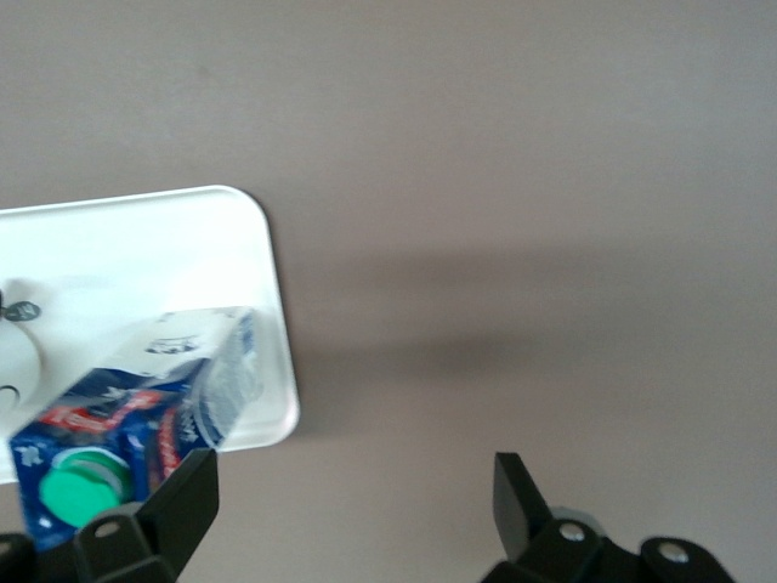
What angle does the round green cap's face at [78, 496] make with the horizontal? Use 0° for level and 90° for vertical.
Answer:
7 degrees.
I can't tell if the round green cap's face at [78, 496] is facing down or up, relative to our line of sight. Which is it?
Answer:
Down.
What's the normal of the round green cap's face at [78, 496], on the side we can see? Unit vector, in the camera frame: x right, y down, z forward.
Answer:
x=-0.04, y=0.28, z=-0.96
